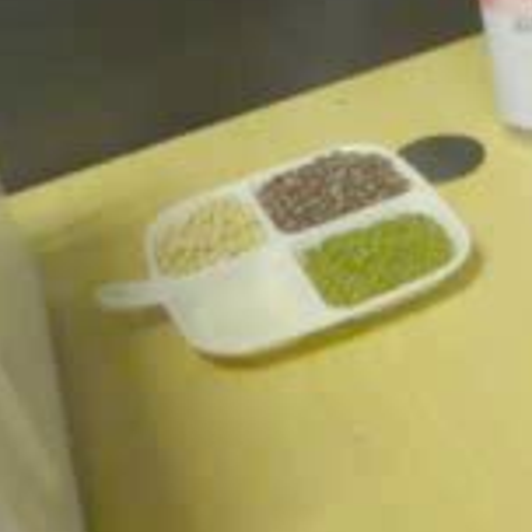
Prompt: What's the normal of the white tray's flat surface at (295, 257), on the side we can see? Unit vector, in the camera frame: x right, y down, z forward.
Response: x=-0.25, y=-0.73, z=-0.63

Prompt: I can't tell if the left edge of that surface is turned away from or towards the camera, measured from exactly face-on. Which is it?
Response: away

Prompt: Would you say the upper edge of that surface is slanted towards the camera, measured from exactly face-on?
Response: no

